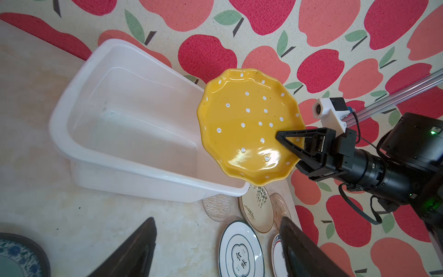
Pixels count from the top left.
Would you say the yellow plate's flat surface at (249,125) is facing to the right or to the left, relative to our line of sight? To the right
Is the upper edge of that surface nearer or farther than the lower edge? Farther
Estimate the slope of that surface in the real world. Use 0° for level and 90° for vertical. 35°
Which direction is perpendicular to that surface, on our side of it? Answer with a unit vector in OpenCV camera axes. [0.22, -0.24, -0.95]
